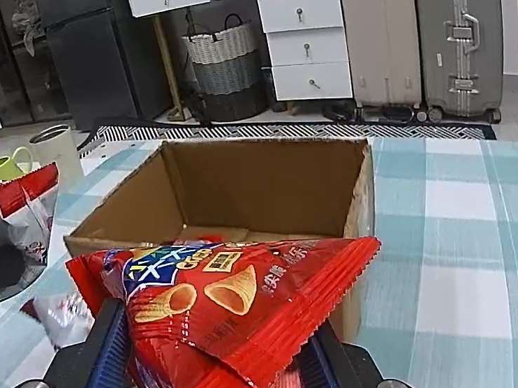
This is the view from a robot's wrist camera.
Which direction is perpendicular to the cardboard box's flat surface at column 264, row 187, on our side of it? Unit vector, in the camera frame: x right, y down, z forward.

x=-0.32, y=0.51, z=-0.80

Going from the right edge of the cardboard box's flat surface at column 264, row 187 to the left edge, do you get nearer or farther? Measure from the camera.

farther

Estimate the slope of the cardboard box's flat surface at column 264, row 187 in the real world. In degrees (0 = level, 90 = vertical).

90 degrees

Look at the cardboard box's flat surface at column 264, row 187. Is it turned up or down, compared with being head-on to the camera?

down

